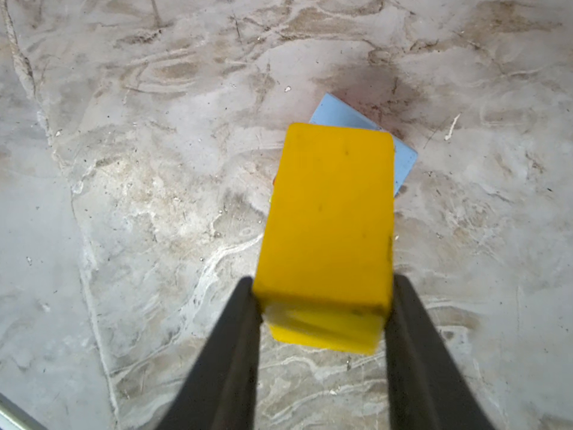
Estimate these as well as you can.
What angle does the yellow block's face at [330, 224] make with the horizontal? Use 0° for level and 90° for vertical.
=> 43 deg
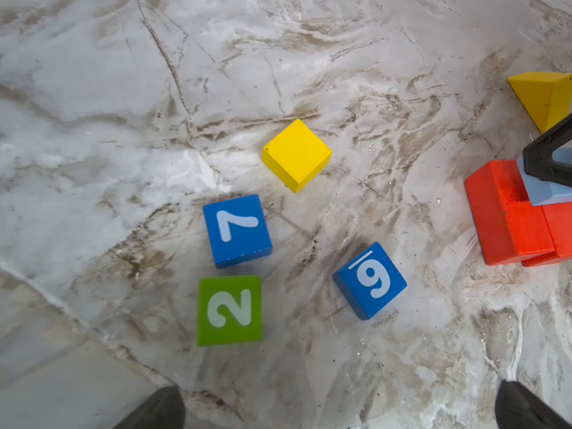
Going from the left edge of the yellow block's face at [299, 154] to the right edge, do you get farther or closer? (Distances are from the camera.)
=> Farther
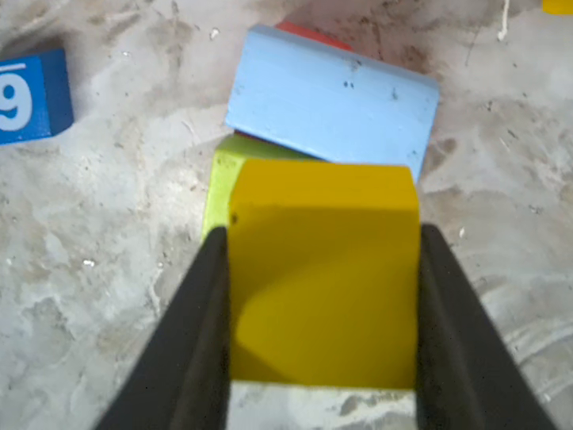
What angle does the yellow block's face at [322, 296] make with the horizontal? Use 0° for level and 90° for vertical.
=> 4 deg
